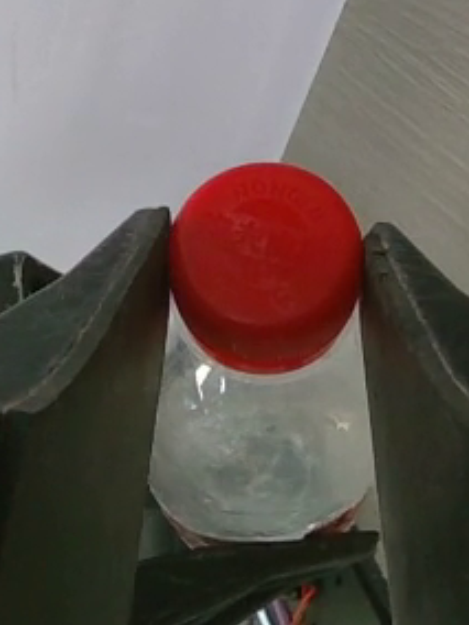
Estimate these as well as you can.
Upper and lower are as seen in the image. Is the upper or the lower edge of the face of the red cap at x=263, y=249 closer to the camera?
Lower.

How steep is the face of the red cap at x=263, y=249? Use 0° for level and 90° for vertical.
60 deg.

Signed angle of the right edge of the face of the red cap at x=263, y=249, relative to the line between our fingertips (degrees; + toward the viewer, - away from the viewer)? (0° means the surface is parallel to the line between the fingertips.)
0

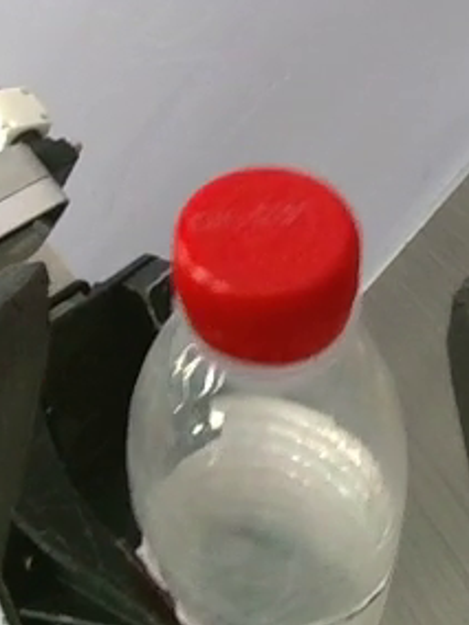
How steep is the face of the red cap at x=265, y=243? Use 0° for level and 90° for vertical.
41 deg.

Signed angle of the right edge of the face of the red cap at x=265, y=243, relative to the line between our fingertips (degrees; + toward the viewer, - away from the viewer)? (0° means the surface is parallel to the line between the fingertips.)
4

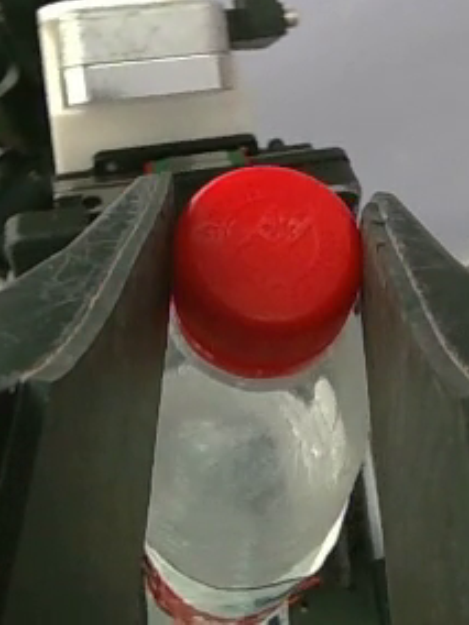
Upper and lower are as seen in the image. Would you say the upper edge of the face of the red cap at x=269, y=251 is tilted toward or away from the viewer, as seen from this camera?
Away.

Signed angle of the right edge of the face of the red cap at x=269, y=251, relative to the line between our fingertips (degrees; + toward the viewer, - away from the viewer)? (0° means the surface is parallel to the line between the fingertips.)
-2

